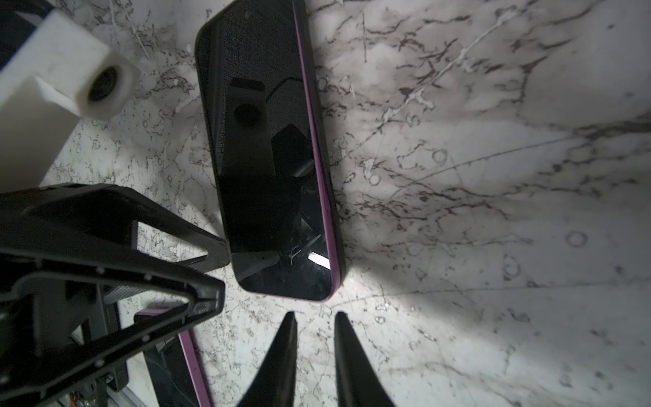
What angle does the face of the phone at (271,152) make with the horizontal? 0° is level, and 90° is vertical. 1°
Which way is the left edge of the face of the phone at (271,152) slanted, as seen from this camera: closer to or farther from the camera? Farther
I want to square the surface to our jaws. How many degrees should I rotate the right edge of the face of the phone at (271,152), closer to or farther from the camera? Turn it 27° farther from the camera
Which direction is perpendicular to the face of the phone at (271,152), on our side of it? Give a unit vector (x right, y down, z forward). [-0.41, 0.17, -0.90]
